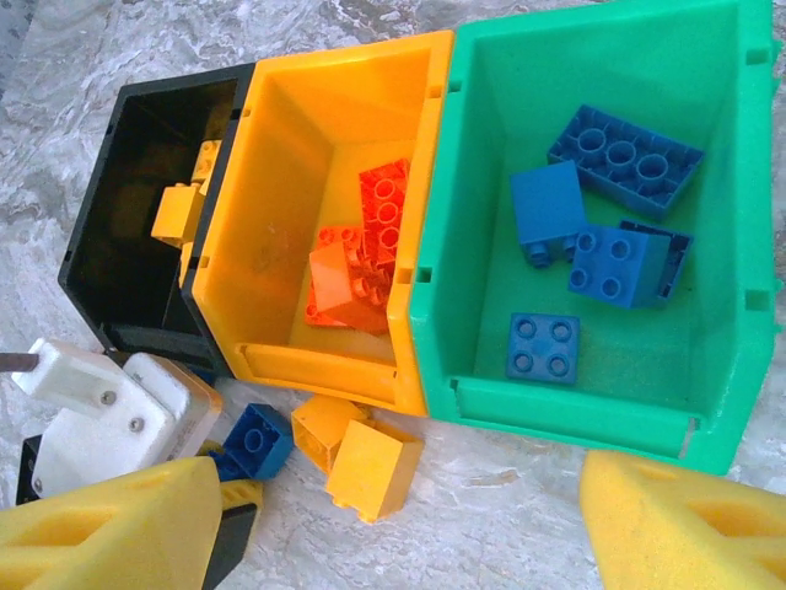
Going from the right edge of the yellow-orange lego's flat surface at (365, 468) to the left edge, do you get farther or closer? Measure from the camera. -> farther
